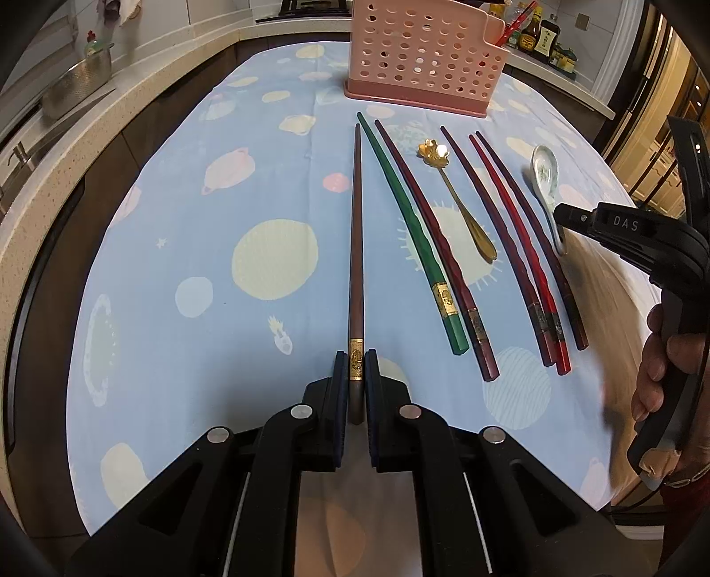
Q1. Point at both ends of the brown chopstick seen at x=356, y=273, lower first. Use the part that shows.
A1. x=355, y=424 and x=357, y=123

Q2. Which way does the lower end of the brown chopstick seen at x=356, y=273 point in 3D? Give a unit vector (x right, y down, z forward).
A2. (-0.01, 0.88, -0.47)

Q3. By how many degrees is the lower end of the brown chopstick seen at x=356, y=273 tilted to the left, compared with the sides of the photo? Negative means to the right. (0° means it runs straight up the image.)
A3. 0

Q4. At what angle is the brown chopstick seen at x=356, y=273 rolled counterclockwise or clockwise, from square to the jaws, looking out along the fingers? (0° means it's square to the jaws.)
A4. 1° clockwise.

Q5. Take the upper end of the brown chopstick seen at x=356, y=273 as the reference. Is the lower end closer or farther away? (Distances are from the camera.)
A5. Closer.

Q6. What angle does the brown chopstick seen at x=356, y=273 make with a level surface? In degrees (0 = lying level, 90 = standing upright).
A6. 1°.

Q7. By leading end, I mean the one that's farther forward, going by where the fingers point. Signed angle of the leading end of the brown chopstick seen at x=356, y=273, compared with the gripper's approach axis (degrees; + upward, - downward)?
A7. 46

